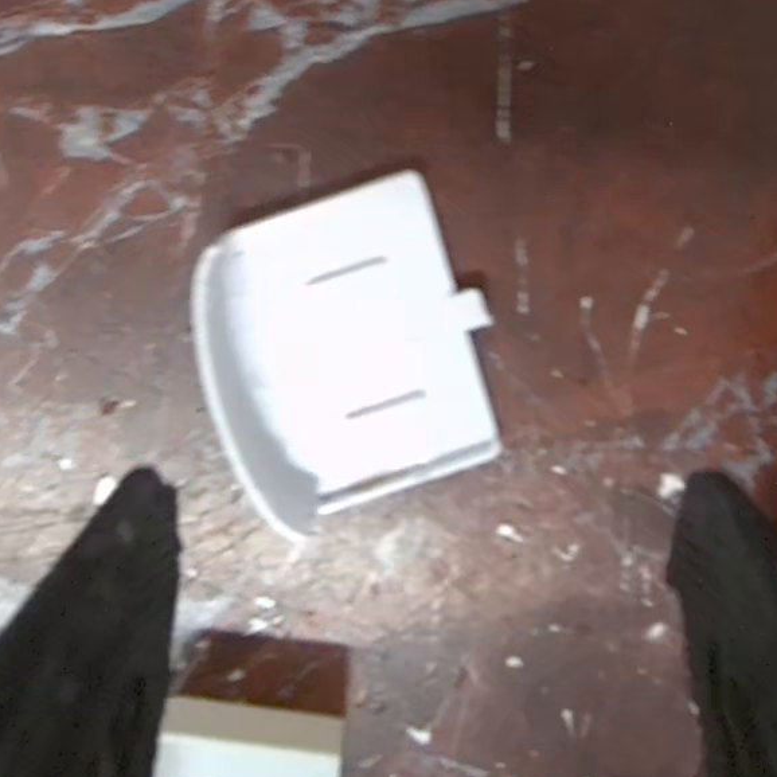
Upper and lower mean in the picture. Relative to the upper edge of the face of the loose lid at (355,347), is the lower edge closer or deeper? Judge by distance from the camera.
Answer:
Deeper.
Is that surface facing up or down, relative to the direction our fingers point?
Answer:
Up.
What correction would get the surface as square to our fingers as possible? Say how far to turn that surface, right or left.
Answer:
Turn it 1° left.
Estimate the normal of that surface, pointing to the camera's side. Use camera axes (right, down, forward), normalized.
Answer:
(0.00, 0.42, -0.91)
